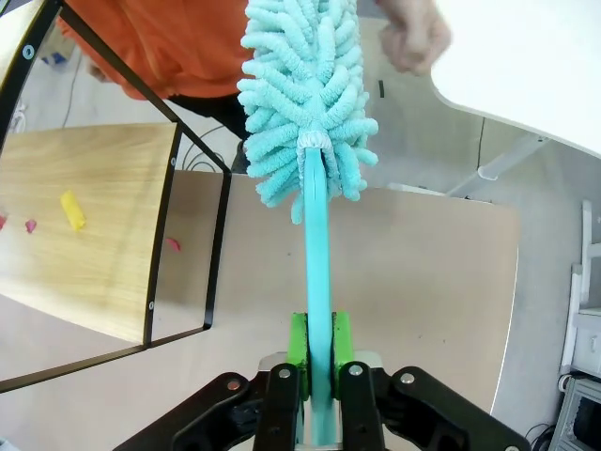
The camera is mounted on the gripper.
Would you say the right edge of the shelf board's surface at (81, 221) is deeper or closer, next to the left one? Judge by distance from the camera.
closer

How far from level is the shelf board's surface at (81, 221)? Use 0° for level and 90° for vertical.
1 degree

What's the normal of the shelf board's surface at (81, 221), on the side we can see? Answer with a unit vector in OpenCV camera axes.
(-0.09, -0.15, -0.99)

